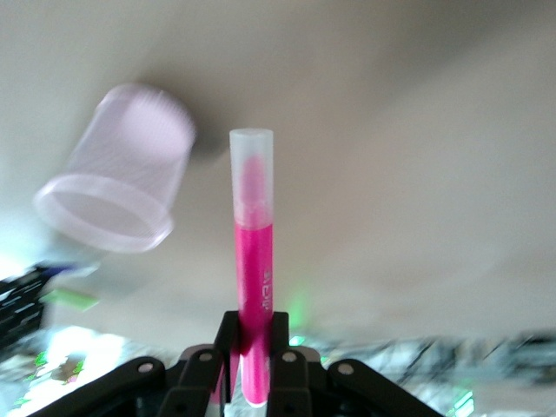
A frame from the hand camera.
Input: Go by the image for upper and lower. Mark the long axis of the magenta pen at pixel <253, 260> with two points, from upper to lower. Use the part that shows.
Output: <251, 129> and <256, 406>
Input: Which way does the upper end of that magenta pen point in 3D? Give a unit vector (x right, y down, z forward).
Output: (0.01, -0.94, -0.34)
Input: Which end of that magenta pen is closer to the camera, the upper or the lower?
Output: upper
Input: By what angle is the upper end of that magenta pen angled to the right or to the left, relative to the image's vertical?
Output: left by 1 degree
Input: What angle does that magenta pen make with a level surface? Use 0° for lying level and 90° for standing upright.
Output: 36 degrees
